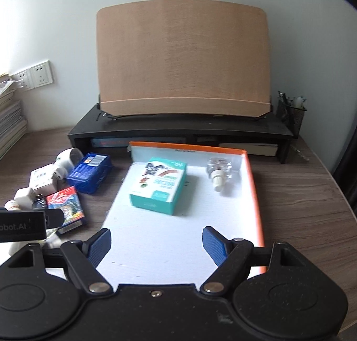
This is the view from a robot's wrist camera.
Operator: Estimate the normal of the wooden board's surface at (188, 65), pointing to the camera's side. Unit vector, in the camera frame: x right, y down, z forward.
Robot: (-0.02, 0.41, -0.91)
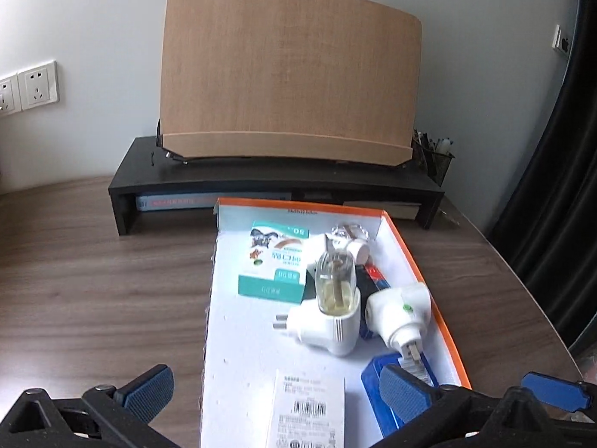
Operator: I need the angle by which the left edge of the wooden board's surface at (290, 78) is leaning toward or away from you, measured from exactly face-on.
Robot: Toward me by 14 degrees.
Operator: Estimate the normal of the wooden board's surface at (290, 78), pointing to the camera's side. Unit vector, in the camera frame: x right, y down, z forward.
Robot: (0.25, 0.33, -0.91)
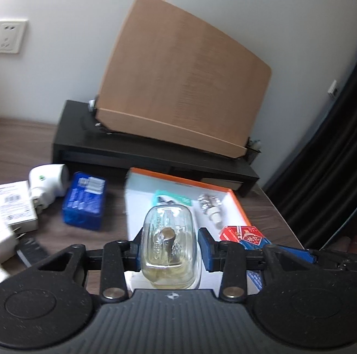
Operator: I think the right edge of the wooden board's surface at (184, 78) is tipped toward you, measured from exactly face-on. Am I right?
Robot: No.
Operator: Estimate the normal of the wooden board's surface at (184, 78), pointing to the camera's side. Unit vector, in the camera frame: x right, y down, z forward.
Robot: (0.43, 0.44, -0.79)
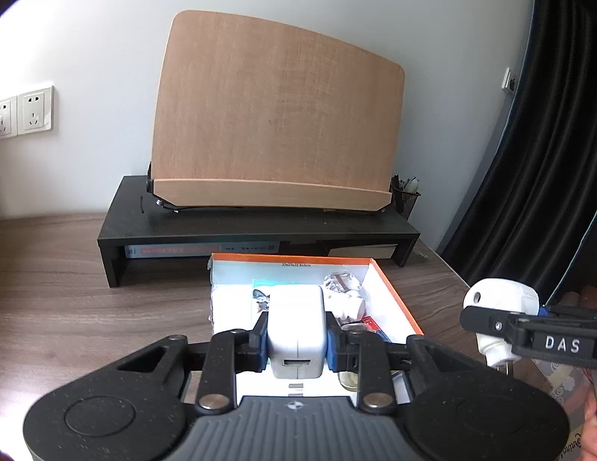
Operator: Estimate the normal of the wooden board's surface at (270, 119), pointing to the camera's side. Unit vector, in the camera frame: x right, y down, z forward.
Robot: (0.40, 0.30, -0.87)
